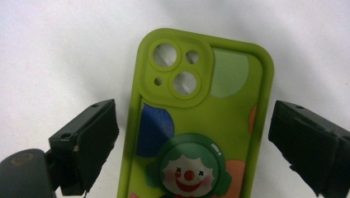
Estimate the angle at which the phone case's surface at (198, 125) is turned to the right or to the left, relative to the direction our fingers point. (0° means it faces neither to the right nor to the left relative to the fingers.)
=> Right by 2°.
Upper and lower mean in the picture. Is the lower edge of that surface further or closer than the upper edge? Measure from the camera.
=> Further.
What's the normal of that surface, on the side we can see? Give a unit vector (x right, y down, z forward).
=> x=0.04, y=0.09, z=-1.00
